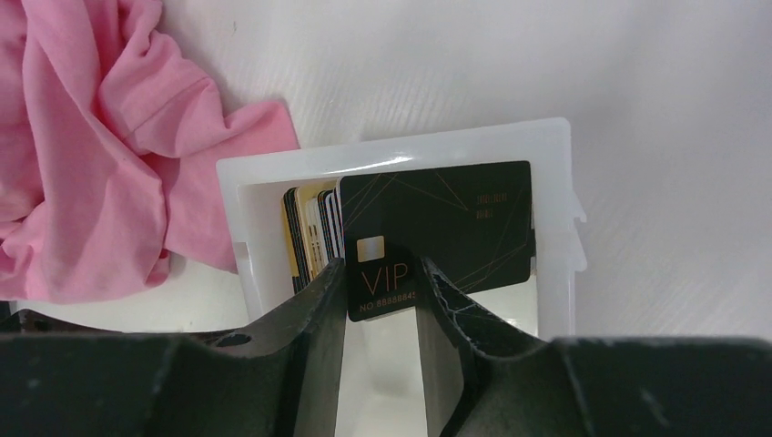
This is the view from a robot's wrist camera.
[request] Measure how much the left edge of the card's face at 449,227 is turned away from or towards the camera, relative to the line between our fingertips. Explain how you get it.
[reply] Normal (right, down, forward): (0.23, 0.22, -0.95)
Line between the fingertips: (1.00, 0.00, 0.00)
Result: Towards the camera by 13 degrees.
